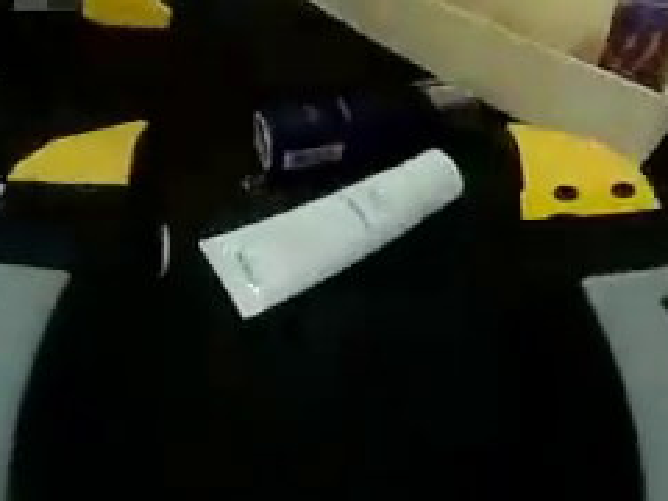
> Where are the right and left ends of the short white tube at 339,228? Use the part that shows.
456,165 and 218,281
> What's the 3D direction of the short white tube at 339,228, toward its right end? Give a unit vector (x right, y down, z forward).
x=0.87, y=-0.46, z=0.17
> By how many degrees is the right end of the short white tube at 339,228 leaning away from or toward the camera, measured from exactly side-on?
Away by 12 deg
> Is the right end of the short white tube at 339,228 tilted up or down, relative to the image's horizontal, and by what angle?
Up by 26 deg
